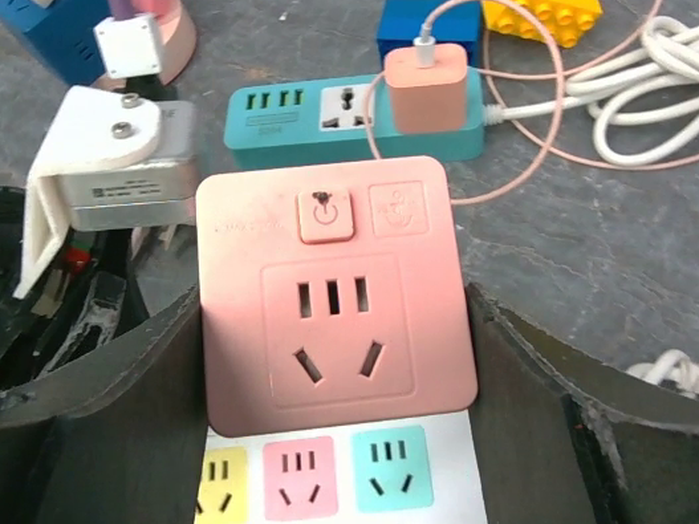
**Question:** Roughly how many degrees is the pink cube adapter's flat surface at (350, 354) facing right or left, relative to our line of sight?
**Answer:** Right by 3 degrees

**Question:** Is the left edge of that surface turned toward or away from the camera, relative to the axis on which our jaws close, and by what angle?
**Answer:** Toward by 3 degrees

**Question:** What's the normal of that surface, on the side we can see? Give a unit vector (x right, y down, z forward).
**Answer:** x=0.05, y=-0.10, z=-0.99

